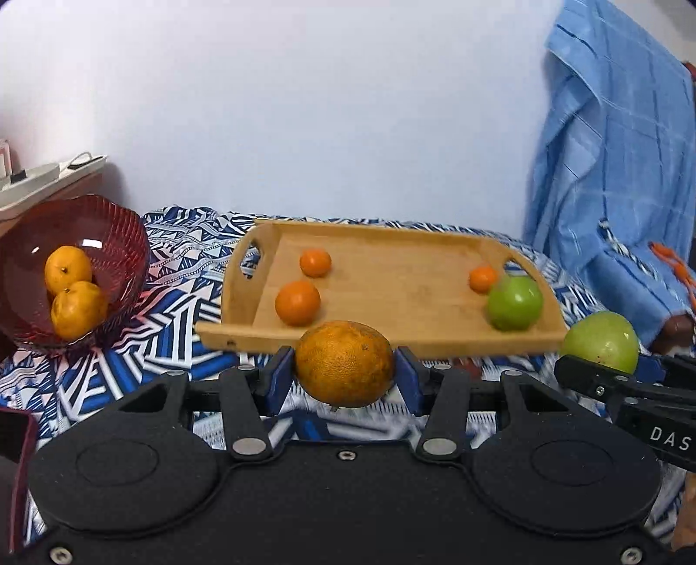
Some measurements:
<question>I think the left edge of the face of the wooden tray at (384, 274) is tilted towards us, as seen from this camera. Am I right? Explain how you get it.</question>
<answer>Normal (right, down, forward): x=0.10, y=-0.85, z=-0.52
Result: yep</answer>
